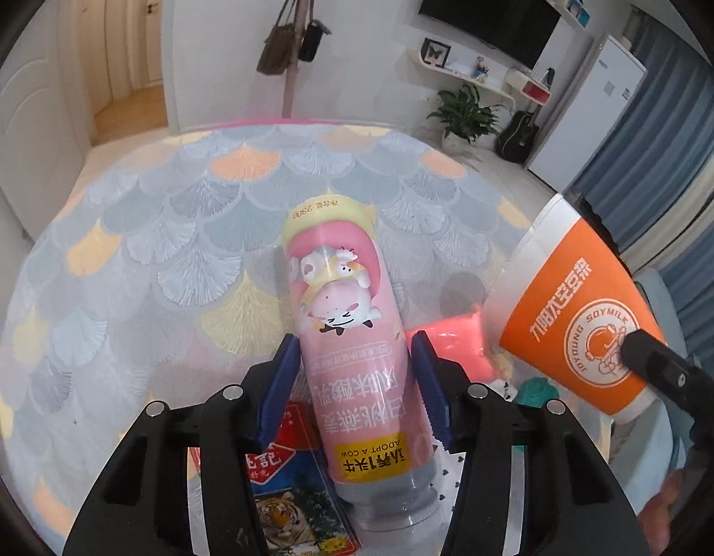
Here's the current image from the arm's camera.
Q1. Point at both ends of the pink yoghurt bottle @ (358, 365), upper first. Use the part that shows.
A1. (319, 196) and (402, 527)

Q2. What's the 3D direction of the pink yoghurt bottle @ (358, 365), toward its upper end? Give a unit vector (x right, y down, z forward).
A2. x=-0.23, y=-0.90, z=0.38

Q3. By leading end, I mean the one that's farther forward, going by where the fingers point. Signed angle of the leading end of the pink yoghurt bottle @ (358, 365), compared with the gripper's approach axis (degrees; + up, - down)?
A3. 50

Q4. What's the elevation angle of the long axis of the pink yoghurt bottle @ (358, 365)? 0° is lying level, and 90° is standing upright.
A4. 2 degrees

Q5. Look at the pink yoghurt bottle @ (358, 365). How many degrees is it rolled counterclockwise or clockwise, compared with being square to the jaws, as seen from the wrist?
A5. counterclockwise by 17 degrees

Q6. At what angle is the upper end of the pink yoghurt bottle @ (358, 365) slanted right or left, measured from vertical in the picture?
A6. left by 14 degrees

